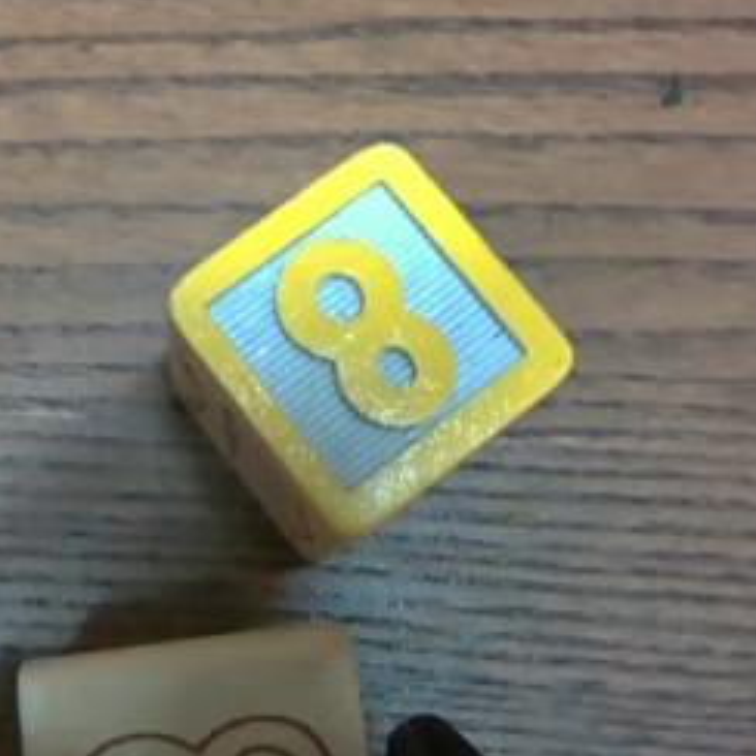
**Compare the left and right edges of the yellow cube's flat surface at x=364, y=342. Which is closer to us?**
The left edge

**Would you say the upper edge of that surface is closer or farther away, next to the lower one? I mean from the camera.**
Farther away

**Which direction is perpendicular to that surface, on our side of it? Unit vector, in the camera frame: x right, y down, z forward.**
(0.16, -0.23, -0.96)

